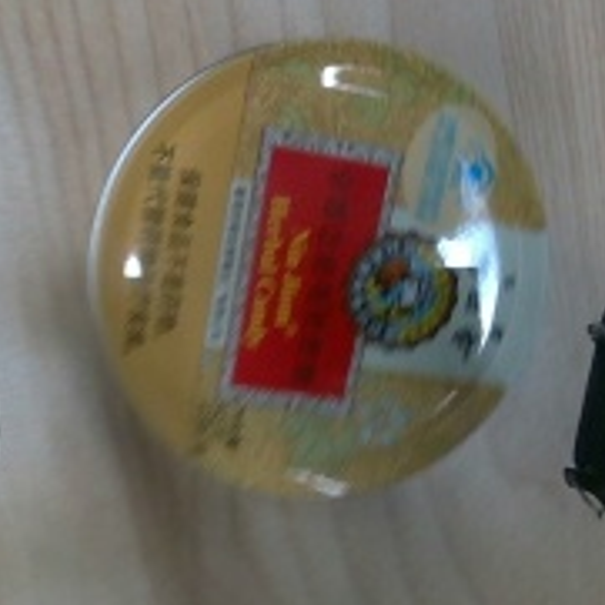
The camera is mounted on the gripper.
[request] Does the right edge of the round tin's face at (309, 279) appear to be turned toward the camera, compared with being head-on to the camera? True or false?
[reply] false
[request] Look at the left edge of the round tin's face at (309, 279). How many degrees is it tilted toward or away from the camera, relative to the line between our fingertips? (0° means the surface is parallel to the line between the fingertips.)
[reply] toward by 7 deg
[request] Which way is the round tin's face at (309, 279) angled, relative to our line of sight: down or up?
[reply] down
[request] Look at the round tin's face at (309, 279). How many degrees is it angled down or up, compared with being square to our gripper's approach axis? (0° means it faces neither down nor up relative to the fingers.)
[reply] up by 7 deg
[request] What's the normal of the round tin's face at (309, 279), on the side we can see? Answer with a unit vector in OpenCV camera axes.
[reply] [0.25, 0.18, -0.95]
